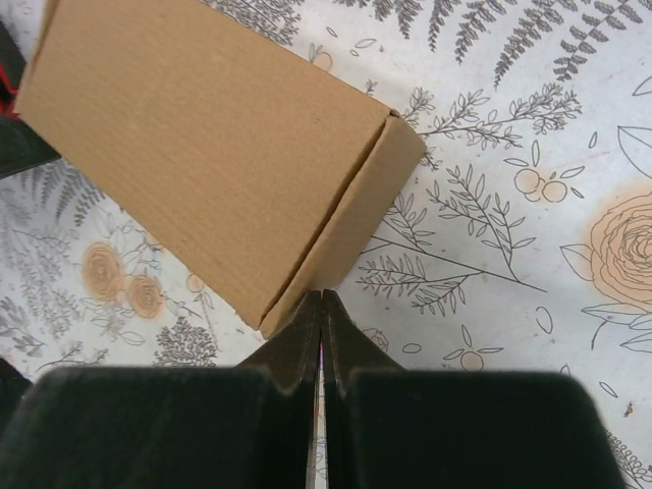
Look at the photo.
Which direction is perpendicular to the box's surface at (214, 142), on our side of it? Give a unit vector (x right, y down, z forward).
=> (-0.39, 0.01, -0.92)
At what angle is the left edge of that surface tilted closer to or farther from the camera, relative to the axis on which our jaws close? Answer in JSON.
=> {"direction": "farther", "degrees": 23}
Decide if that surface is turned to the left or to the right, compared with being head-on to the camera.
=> Left.
